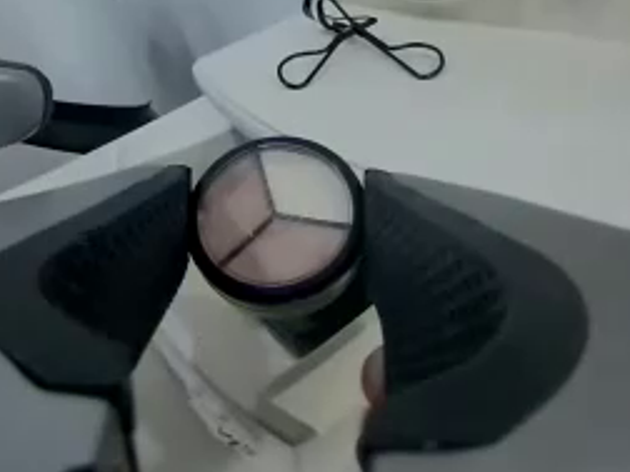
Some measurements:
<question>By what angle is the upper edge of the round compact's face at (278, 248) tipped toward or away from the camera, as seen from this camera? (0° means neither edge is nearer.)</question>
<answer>Away from the camera by 1°</answer>
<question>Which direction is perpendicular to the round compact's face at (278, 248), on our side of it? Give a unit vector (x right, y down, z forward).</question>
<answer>(0.00, -0.05, -1.00)</answer>
